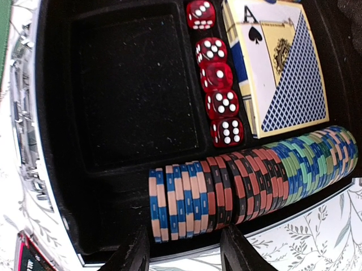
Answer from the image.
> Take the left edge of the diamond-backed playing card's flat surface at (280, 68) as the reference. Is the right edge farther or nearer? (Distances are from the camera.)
farther
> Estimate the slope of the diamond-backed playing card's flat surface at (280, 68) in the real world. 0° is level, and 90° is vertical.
3°
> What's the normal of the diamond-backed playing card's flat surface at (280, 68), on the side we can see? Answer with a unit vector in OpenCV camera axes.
(0.11, 0.06, -0.99)
